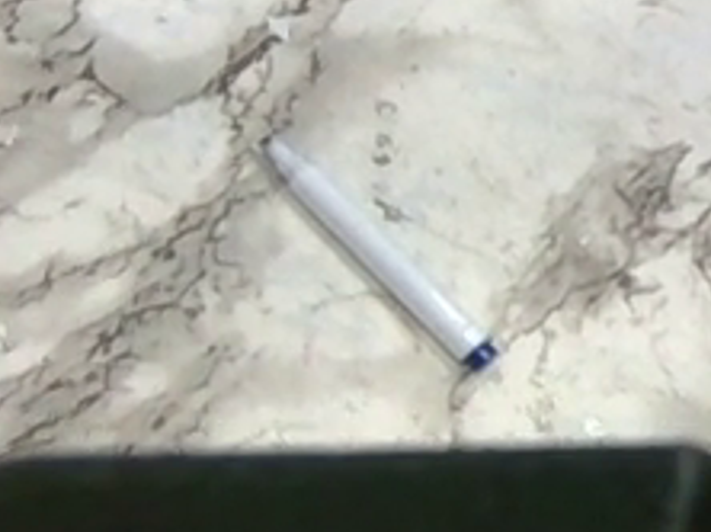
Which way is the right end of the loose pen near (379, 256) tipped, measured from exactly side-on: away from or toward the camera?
toward
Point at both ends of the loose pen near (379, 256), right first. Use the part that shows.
(488, 364) and (265, 143)
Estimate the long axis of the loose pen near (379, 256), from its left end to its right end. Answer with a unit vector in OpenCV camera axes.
x=0.65, y=0.73, z=-0.21
